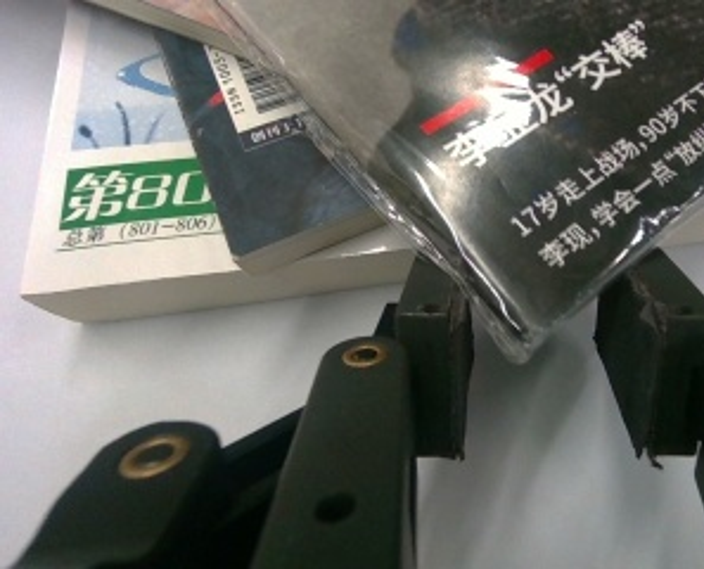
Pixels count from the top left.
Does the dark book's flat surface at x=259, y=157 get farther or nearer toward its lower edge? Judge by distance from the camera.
Nearer
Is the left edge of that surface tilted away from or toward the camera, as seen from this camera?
Away
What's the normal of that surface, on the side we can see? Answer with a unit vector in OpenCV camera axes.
(-0.23, -0.35, -0.91)
